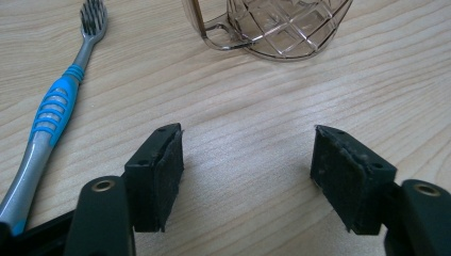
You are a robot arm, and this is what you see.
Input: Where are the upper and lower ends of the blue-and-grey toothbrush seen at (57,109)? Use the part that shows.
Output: (105,2) and (0,235)
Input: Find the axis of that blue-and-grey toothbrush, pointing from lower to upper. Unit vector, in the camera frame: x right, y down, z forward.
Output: x=-0.03, y=-0.85, z=0.53
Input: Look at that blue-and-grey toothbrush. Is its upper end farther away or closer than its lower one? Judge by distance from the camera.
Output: Farther away
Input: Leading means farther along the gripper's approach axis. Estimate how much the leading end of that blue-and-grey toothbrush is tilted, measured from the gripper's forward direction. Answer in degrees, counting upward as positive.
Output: 40
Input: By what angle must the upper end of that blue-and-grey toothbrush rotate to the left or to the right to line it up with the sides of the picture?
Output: Turn it left by 24 degrees
